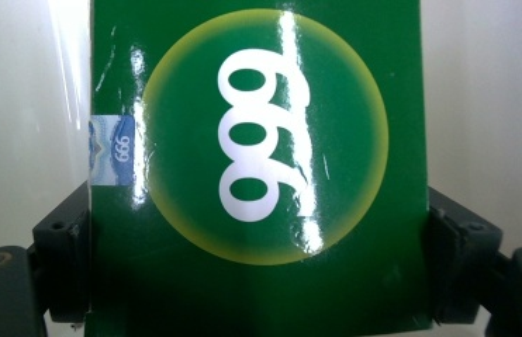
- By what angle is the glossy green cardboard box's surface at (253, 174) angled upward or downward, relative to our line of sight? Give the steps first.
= Normal (right, down, forward): [0.15, 0.03, -0.99]
Result: Downward by 3°.
